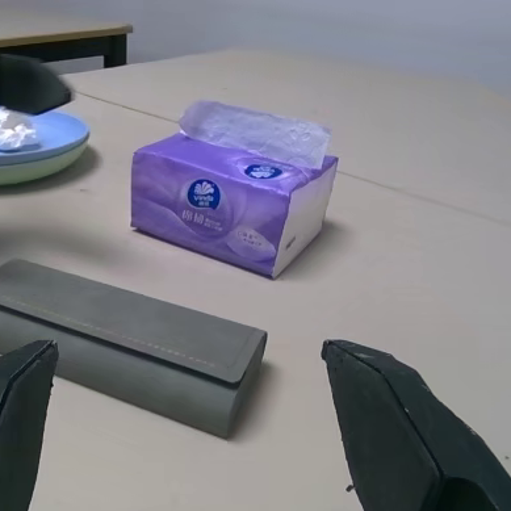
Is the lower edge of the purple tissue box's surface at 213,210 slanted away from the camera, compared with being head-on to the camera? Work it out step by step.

Normal (right, down, forward): x=-0.41, y=0.30, z=-0.86
Result: yes

